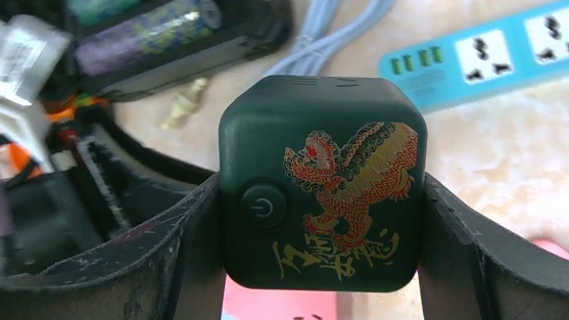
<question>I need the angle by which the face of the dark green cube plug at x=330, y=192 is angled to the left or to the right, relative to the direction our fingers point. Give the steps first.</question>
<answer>Normal (right, down, forward): x=-0.11, y=0.27, z=-0.96
Fingers: x=0.07, y=-0.82, z=0.57
Result: 0°</answer>
